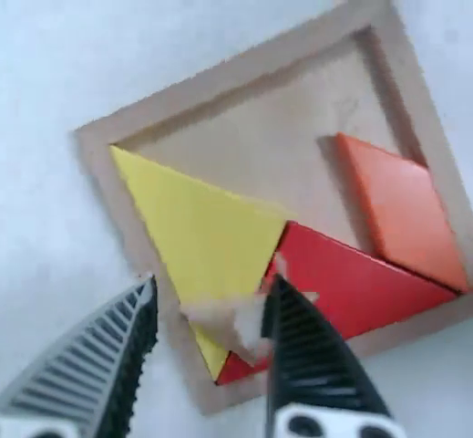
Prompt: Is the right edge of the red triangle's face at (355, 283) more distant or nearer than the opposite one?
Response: more distant

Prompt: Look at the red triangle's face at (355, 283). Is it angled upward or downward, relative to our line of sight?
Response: downward

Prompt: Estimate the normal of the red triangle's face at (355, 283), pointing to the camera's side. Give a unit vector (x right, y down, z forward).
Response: (0.09, 0.13, -0.99)

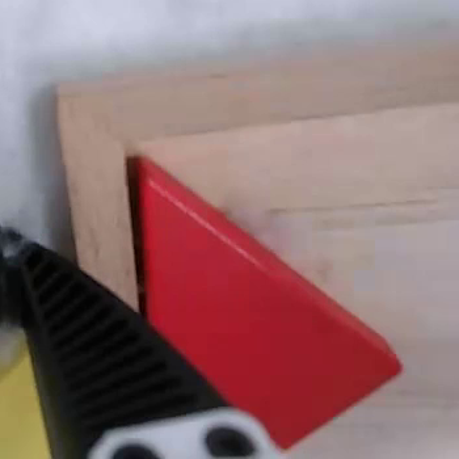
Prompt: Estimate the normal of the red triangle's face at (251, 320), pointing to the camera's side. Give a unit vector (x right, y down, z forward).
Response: (0.25, 0.54, -0.80)

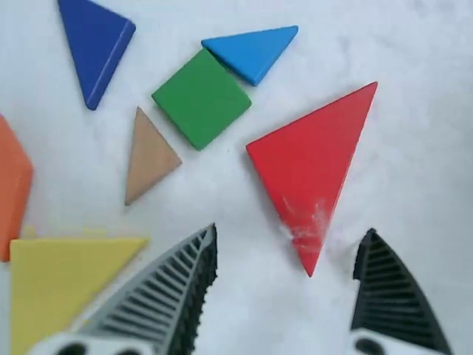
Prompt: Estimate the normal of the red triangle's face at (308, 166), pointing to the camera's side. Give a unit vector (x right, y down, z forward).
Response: (-0.07, 0.00, -1.00)

